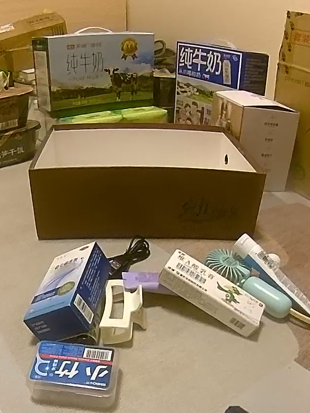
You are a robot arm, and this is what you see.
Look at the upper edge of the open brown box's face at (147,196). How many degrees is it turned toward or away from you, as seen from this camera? 27 degrees toward me
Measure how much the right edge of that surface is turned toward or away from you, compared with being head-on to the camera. 5 degrees away from me
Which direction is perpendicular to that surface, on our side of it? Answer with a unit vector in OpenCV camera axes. (0.09, 0.47, -0.88)
